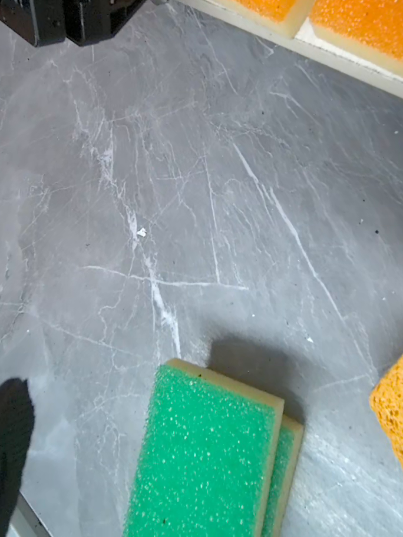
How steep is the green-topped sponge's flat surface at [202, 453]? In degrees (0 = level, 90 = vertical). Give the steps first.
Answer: Normal (right, down, forward): x=-0.45, y=-0.04, z=-0.89
Up: x=-0.48, y=-0.03, z=-0.88
Result: 2°.
